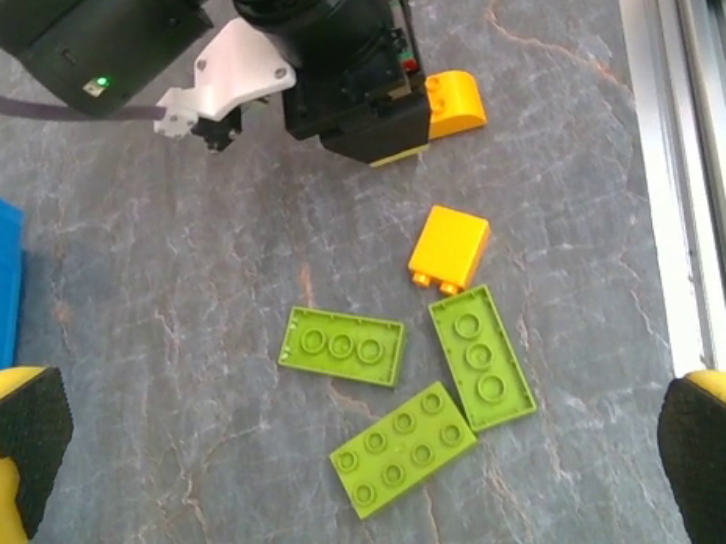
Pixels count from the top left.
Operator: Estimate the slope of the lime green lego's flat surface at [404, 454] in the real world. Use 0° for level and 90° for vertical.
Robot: 1°
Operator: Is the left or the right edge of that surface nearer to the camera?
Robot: the right edge
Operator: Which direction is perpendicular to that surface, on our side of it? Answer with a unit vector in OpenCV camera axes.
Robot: [-0.27, -0.30, -0.91]
